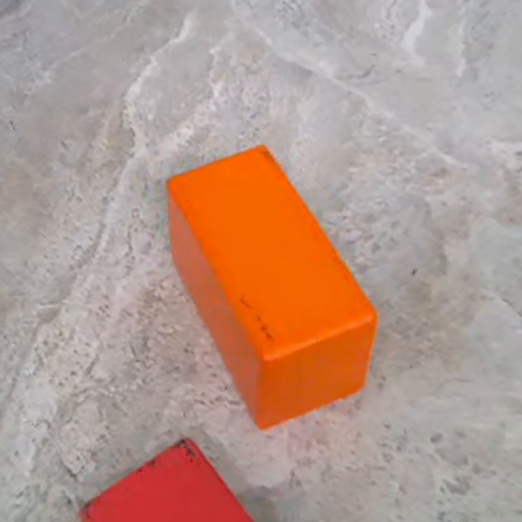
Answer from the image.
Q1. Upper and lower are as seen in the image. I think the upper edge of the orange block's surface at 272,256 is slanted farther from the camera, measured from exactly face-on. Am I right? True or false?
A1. True

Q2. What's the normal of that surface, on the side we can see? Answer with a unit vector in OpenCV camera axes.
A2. x=-0.02, y=-0.64, z=-0.76

